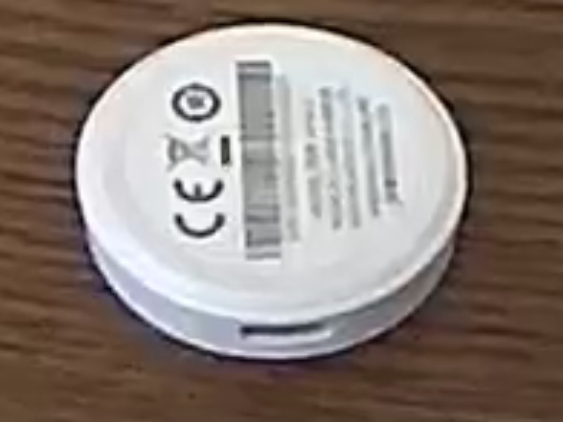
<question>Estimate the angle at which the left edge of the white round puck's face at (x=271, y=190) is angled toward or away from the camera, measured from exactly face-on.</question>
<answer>0°</answer>
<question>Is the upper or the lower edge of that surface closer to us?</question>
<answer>lower</answer>
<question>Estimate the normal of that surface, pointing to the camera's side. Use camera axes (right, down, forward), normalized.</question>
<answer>x=0.01, y=-0.56, z=-0.83</answer>
